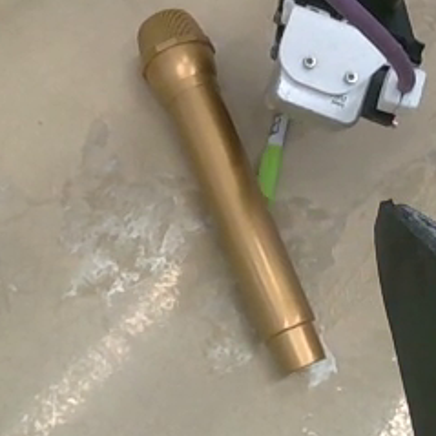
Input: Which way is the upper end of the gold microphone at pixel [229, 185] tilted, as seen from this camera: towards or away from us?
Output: Away from us.
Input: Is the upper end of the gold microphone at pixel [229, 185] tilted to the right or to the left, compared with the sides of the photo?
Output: To the left.
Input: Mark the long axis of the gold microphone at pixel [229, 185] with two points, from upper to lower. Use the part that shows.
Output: [155, 13] and [307, 366]
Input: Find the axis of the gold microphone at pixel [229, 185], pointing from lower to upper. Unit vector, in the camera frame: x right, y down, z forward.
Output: [-0.37, -0.89, 0.28]
